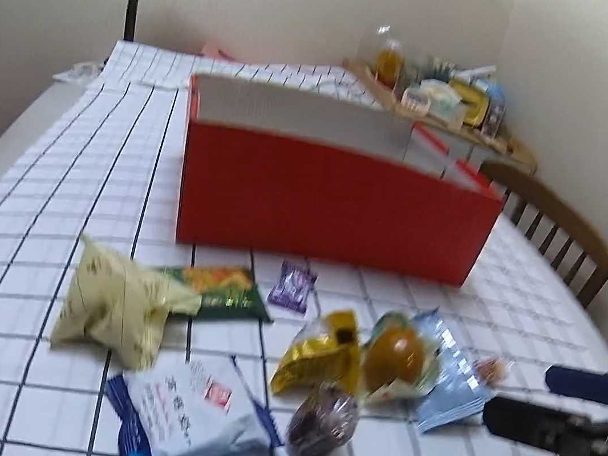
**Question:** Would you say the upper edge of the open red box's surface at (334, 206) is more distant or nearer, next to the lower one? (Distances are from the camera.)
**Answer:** nearer

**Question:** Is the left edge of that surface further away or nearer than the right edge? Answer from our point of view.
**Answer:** nearer

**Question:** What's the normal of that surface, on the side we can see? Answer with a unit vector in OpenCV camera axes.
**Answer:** (0.15, 0.58, -0.80)

